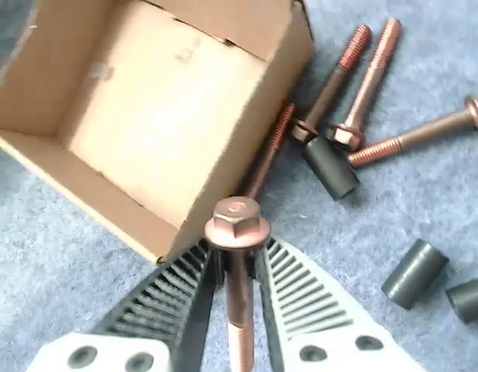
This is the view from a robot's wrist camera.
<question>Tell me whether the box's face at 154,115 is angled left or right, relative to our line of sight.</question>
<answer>left</answer>
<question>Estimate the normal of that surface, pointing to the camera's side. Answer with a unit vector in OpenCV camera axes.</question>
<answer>x=-0.32, y=-0.04, z=-0.95</answer>
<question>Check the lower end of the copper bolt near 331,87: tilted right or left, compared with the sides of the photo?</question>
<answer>left</answer>
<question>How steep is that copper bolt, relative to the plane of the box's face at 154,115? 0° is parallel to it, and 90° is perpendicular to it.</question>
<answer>6 degrees</answer>
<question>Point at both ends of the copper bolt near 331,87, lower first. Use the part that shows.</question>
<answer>298,140 and 369,27</answer>
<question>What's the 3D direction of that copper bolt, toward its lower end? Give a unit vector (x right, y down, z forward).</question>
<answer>x=-0.53, y=0.85, z=0.03</answer>
